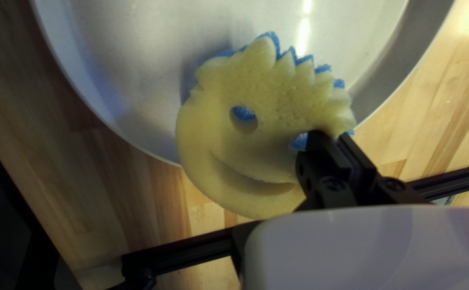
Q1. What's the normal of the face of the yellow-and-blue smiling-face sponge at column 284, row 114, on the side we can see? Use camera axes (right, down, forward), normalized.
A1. x=-0.18, y=0.47, z=-0.86

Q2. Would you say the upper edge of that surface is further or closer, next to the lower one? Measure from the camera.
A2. Closer

